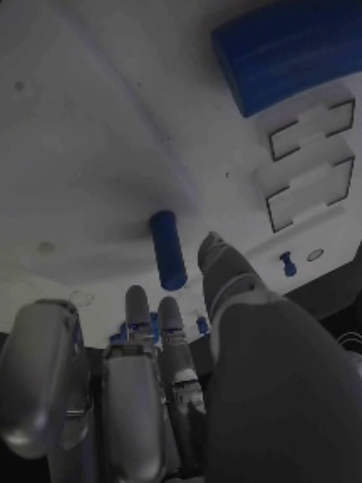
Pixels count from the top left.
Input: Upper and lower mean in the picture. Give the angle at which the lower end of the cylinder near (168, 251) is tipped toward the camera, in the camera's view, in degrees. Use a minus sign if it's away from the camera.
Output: 28
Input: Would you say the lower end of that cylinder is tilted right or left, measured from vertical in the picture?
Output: Right.
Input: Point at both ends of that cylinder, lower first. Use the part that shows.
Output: (174, 290) and (161, 211)
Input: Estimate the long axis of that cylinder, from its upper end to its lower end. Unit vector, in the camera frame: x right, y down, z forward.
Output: x=0.19, y=0.85, z=-0.49
